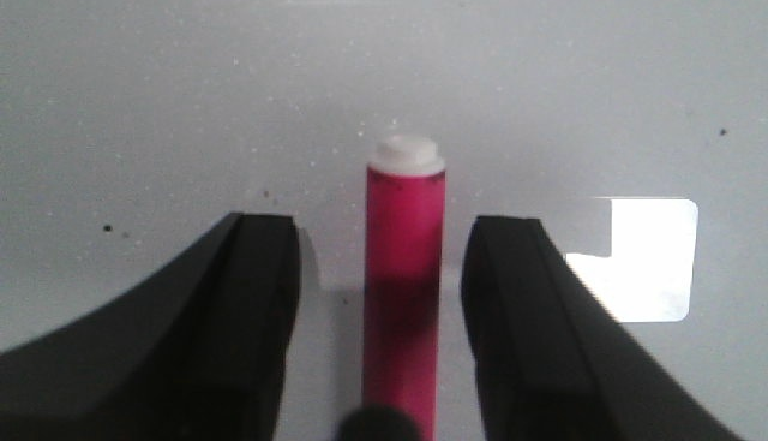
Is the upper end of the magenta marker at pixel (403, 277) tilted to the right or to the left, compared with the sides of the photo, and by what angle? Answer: To the right by 2 degrees
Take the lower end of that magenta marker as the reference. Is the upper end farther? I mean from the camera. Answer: No
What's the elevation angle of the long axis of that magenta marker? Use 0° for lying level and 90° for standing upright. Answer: 3 degrees
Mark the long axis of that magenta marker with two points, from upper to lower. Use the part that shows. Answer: (408, 136) and (398, 438)
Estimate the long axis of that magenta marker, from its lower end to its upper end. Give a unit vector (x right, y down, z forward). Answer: [0.02, -0.94, -0.35]
